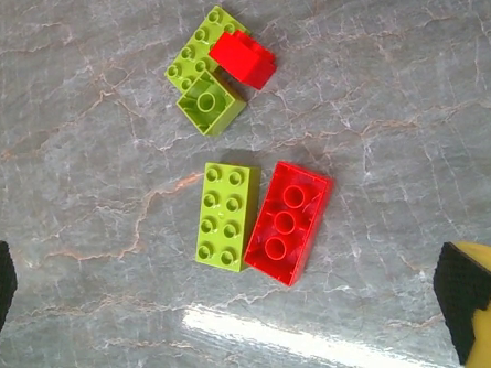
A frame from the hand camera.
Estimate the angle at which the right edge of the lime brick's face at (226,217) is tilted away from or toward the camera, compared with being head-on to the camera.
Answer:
Toward by 26 degrees
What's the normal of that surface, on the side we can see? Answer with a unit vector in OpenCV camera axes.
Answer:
(-0.39, 0.03, -0.92)
